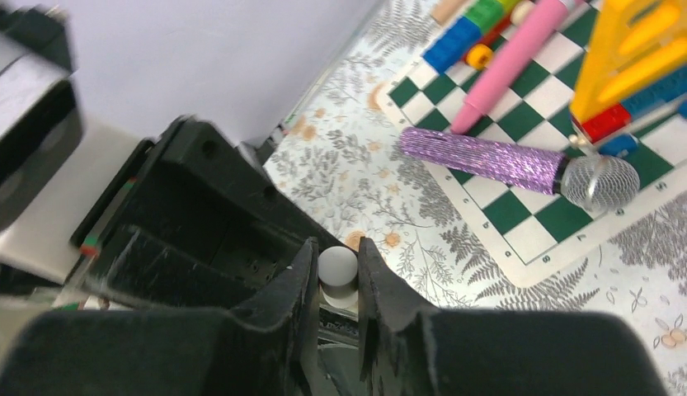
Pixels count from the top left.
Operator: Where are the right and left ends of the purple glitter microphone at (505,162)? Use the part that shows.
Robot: (636,192) and (400,137)
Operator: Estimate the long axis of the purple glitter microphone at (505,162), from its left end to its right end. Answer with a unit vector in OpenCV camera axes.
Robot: x=0.68, y=0.29, z=-0.68
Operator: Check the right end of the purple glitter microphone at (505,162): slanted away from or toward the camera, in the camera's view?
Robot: Toward
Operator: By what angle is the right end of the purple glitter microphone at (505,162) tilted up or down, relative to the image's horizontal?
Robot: Down by 13°
